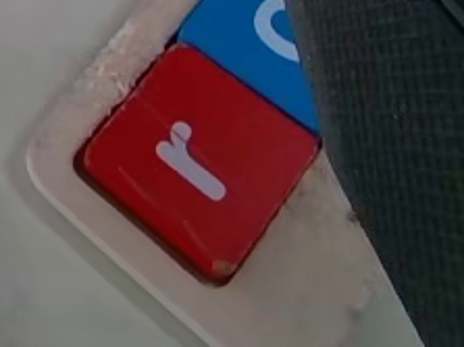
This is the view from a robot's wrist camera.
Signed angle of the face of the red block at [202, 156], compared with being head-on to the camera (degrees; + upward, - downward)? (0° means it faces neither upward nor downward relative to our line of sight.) 16
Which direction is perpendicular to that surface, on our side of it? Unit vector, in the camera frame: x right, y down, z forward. x=0.24, y=-0.26, z=-0.94
